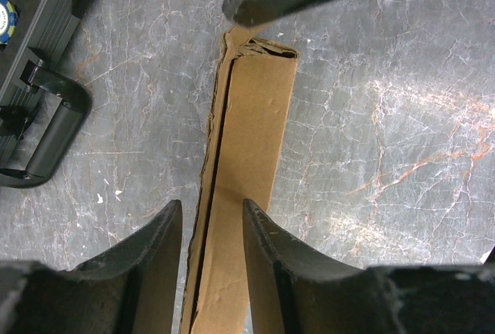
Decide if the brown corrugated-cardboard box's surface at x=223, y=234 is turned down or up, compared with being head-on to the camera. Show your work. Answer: Normal (right, down, forward): x=0.07, y=0.16, z=-0.98
Result: down
